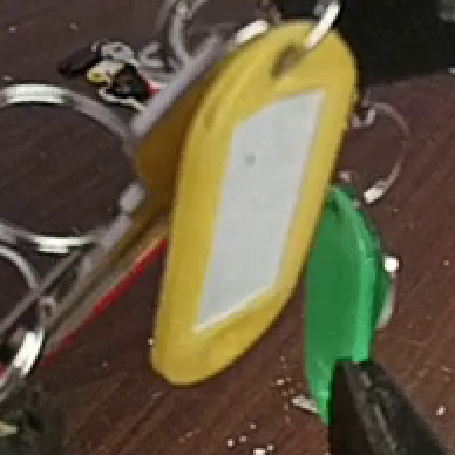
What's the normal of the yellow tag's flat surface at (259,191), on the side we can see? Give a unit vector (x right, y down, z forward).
[0.65, 0.51, -0.56]
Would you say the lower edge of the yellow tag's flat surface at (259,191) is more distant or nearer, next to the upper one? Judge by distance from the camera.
More distant
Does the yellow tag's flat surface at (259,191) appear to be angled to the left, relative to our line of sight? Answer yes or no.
No
